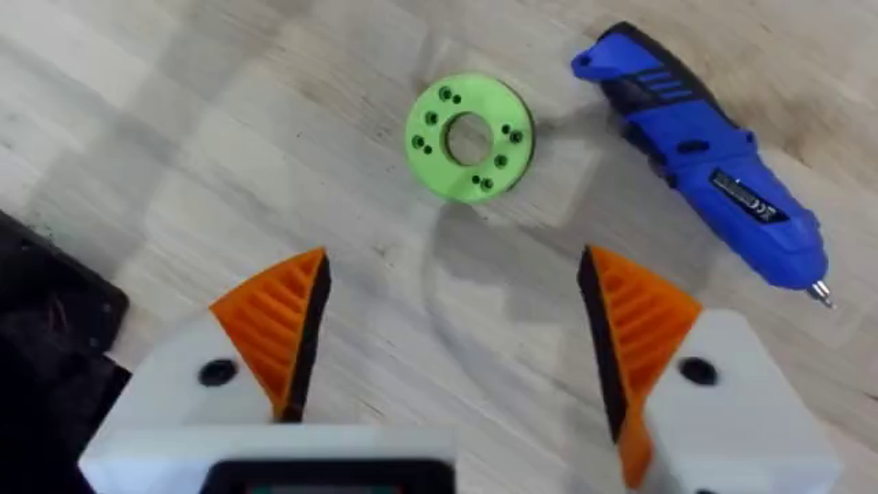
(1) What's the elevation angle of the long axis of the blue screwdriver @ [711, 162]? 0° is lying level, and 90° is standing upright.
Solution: 3°.
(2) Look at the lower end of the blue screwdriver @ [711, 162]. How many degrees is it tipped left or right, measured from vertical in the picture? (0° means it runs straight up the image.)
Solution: 38° right.
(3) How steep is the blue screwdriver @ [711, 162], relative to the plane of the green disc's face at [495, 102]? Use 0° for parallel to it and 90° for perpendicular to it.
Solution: 2°.
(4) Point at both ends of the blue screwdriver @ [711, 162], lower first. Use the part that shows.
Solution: [825, 310] and [608, 29]
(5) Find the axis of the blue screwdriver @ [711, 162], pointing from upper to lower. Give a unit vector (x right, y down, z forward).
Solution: [0.61, 0.79, 0.00]
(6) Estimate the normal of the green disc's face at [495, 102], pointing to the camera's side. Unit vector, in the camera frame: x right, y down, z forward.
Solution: [-0.22, 0.20, -0.95]
